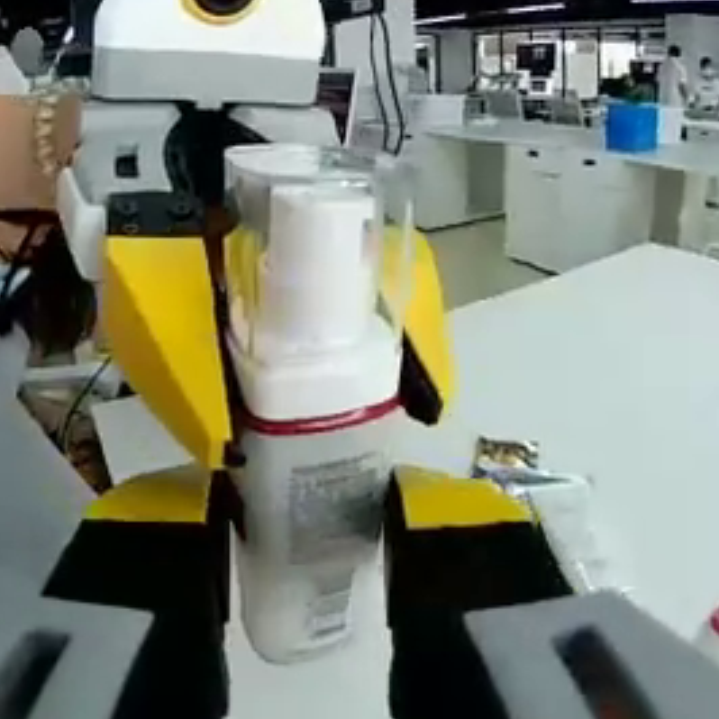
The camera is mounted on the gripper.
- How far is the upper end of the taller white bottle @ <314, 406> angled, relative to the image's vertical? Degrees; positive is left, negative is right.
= -2
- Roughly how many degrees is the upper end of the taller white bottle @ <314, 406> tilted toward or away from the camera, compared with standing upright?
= away from the camera by 4 deg
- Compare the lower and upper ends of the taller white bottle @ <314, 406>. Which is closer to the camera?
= the upper end
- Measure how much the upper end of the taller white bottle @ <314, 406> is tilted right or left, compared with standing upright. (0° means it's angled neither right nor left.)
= right by 4 deg
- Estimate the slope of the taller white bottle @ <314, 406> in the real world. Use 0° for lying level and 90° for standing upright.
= 84 deg
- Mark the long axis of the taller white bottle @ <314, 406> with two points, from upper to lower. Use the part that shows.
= <321, 145> and <306, 662>
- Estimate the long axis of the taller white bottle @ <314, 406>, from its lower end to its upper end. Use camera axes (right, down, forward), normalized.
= (0.05, -0.92, -0.40)
